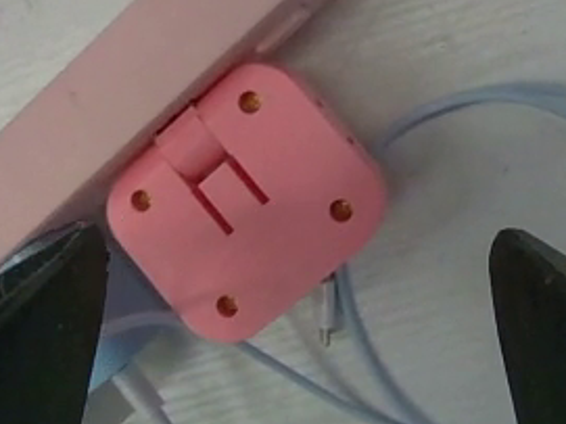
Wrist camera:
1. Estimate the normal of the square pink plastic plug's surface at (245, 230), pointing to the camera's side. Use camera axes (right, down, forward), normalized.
[-0.23, 0.15, -0.96]
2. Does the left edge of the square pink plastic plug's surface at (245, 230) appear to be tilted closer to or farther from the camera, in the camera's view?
Farther
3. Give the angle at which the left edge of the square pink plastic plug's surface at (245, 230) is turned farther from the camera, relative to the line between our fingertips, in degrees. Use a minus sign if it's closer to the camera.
12
